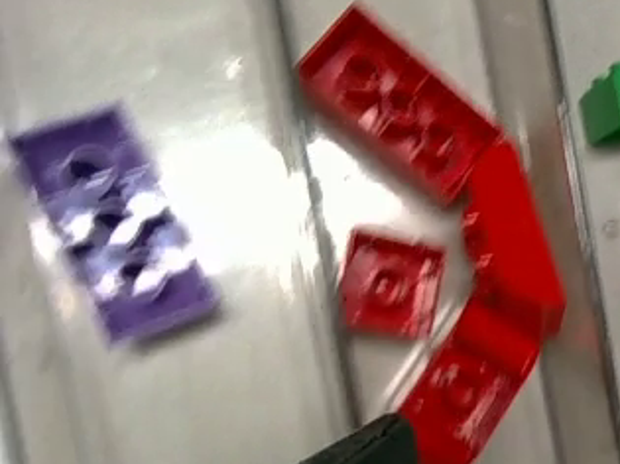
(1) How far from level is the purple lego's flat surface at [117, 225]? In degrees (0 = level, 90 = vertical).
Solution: 1 deg
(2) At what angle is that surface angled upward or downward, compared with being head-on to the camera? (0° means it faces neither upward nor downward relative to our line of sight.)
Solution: Up by 8 deg
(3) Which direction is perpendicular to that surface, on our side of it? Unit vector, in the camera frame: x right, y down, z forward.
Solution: [0.06, -0.14, -0.99]
